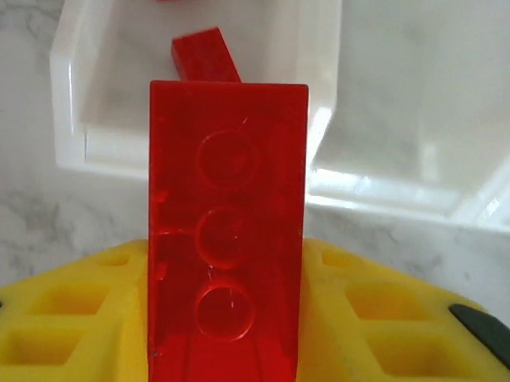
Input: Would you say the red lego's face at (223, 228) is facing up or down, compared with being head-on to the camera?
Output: Down.
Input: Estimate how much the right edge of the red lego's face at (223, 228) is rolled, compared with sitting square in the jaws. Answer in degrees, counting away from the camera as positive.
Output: 3
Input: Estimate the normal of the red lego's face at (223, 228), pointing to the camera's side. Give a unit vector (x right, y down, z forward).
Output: (0.12, 0.11, -0.99)
